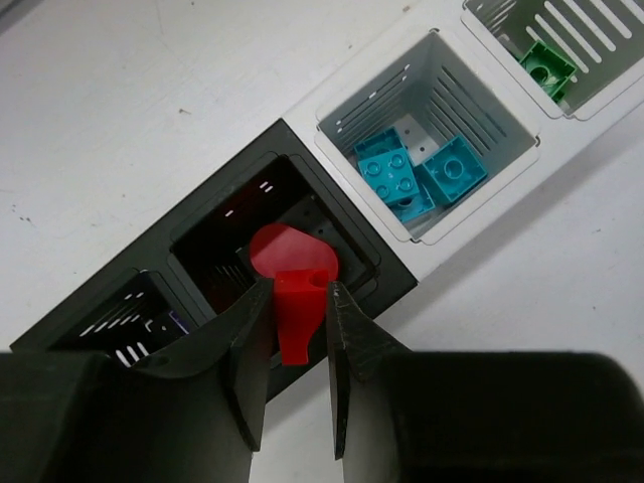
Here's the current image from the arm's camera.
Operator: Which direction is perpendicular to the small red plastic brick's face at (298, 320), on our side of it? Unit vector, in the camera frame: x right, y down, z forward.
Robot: x=0.04, y=0.41, z=-0.91
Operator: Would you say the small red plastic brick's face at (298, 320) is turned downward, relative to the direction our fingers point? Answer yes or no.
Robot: no
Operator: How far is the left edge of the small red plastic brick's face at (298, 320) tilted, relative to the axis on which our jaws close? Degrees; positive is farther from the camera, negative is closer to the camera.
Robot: -2
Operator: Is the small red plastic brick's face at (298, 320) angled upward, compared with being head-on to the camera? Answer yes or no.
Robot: no
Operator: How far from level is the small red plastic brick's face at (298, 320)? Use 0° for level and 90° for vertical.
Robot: 28°
